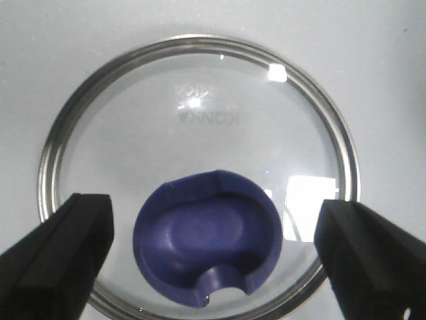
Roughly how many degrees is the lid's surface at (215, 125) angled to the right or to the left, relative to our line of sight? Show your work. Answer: Normal (right, down, forward): x=0.06, y=0.22, z=-0.97
Result: 4 degrees to the right
